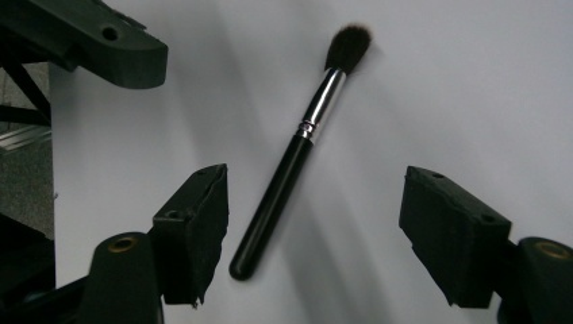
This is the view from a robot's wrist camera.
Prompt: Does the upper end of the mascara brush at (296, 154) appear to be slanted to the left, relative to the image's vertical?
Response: No

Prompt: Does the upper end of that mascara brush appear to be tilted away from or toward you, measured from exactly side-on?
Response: Away

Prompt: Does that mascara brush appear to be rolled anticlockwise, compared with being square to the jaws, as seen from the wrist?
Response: No

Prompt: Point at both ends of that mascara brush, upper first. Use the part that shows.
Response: (360, 25) and (235, 278)

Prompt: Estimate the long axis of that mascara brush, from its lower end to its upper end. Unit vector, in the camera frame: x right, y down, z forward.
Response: x=0.42, y=-0.85, z=0.31

